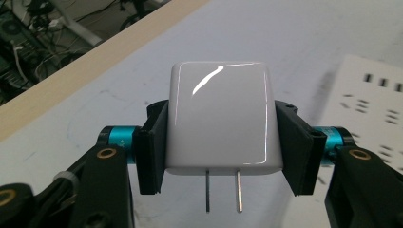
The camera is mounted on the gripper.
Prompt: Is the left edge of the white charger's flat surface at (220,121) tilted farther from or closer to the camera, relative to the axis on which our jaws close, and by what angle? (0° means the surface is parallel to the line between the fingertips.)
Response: Farther by 2°.

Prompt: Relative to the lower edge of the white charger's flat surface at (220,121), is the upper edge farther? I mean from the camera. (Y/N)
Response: Y

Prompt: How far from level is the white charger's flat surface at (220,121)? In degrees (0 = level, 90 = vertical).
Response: 12°.

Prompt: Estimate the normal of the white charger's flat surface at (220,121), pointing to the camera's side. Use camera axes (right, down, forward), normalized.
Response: (-0.03, -0.36, -0.93)

